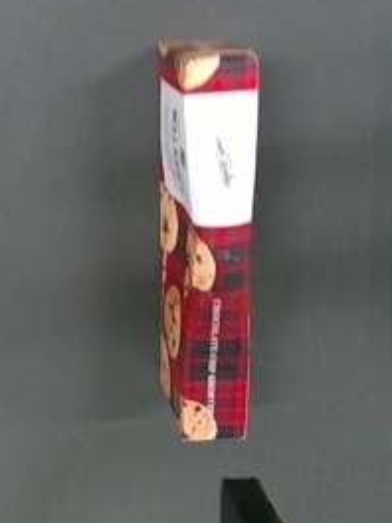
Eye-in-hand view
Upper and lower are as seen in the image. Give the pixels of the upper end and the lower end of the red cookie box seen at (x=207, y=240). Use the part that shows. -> (x=211, y=40) and (x=202, y=440)
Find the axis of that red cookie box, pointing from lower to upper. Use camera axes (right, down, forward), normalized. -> (0.02, -0.93, -0.37)
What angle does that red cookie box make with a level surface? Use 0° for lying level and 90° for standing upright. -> 2°
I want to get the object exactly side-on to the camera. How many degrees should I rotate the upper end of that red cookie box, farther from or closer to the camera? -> Turn it farther from the camera by 22°
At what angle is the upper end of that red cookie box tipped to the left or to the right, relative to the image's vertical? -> Right by 1°
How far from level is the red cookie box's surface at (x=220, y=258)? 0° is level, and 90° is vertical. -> 4°
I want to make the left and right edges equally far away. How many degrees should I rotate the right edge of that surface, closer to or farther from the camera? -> Turn it closer to the camera by 9°
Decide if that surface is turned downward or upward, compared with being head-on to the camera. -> Down
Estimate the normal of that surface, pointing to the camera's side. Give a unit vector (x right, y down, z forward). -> (0.12, 0.36, -0.93)
